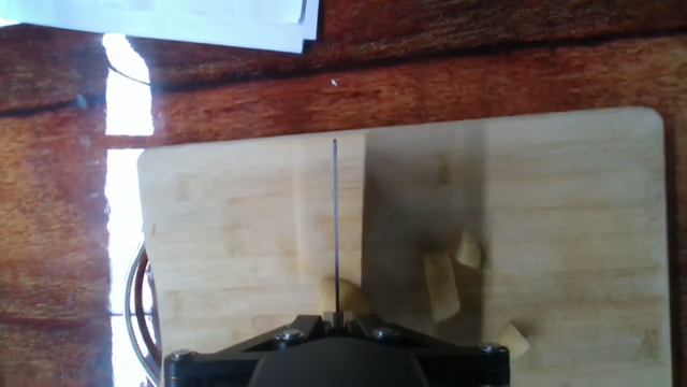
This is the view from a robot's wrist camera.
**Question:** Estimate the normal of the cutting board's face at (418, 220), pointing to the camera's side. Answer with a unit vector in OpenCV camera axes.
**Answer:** x=-0.12, y=0.09, z=-0.99

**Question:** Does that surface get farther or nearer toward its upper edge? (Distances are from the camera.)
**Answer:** nearer

